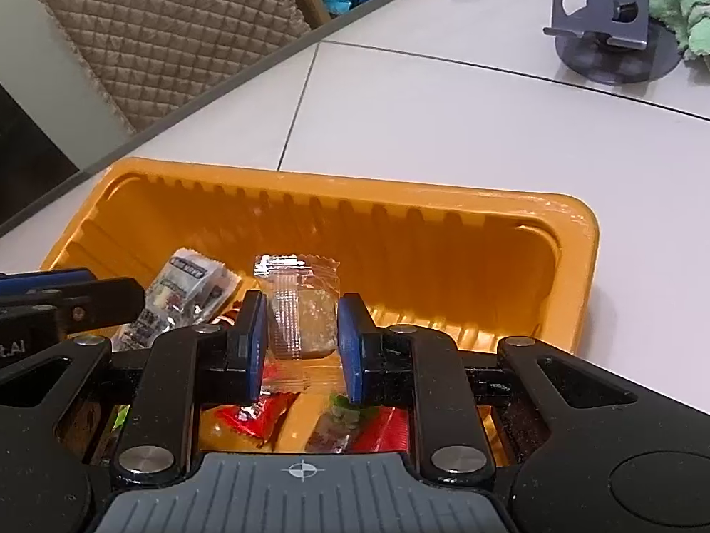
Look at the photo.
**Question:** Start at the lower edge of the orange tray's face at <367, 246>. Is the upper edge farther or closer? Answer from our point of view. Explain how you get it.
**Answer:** Normal (right, down, forward): (-0.46, 0.69, -0.56)
Result: closer

